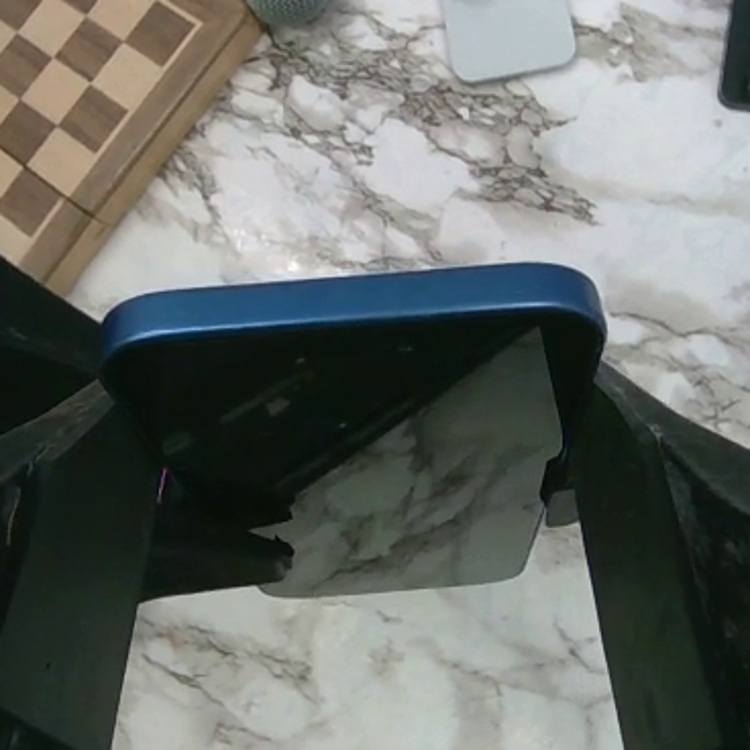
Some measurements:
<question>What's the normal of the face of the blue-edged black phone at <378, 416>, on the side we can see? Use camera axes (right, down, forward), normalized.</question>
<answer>(0.07, 0.88, -0.48)</answer>
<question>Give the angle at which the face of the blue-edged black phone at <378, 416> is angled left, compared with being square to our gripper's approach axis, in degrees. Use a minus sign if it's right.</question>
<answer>-5</answer>
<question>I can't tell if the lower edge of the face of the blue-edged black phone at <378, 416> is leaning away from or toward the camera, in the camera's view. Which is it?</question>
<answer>away</answer>
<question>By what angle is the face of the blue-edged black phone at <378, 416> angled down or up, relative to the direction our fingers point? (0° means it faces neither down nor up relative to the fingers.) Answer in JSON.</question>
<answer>{"direction": "down", "degrees": 4}</answer>
